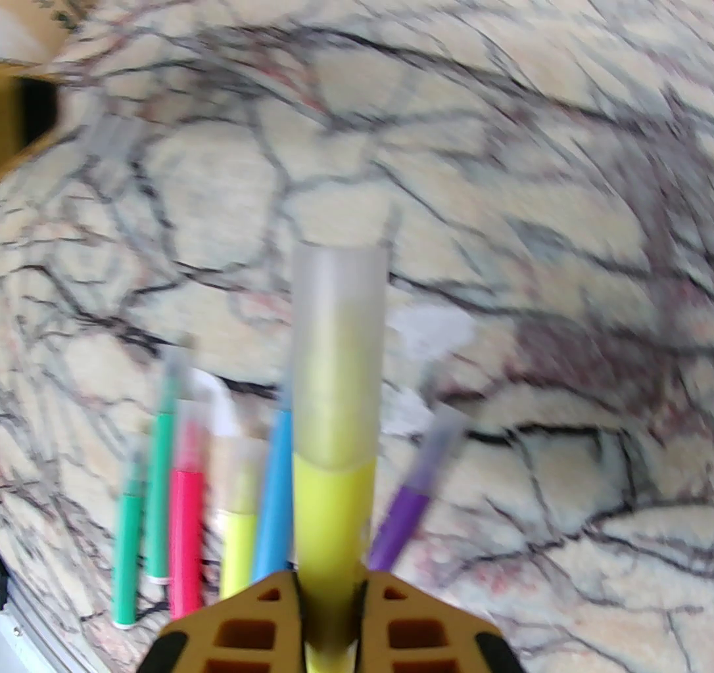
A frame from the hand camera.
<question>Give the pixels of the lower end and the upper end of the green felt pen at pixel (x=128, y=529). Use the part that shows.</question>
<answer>(x=122, y=629) and (x=142, y=426)</answer>
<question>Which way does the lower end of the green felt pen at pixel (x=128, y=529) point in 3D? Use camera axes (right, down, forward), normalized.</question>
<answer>[-0.19, 0.97, -0.16]</answer>
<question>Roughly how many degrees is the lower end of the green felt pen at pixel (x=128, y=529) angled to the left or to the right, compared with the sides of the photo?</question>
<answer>6° to the left</answer>
